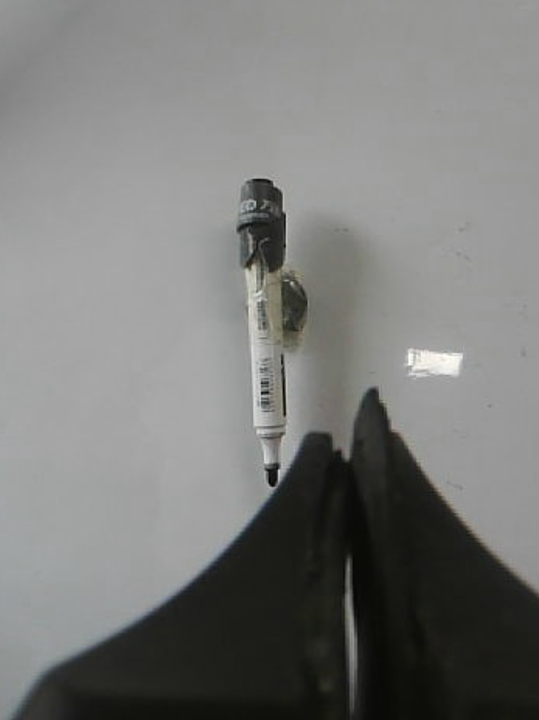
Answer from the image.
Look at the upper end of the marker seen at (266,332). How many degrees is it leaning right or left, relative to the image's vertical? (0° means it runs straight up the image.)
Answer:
2 deg left
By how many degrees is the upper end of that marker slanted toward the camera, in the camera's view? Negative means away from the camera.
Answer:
-3
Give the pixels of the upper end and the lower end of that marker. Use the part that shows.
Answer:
(260,179) and (271,486)
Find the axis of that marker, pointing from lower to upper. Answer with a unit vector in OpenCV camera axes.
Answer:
x=-0.04, y=-1.00, z=0.01
